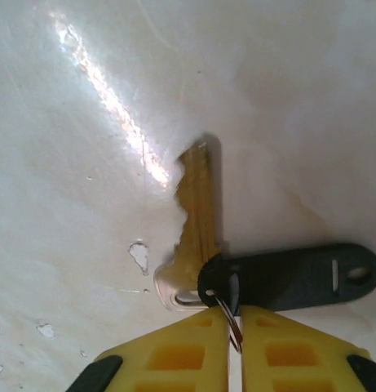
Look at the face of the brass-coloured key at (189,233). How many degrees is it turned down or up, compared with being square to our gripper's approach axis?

6 degrees down

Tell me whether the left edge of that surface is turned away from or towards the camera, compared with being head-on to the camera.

away

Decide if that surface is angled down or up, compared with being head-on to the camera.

down

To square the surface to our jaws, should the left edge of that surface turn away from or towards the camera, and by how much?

turn it 7 degrees towards the camera

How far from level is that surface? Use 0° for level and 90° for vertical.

3 degrees

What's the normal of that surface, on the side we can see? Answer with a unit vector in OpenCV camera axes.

x=-0.24, y=0.52, z=-0.82

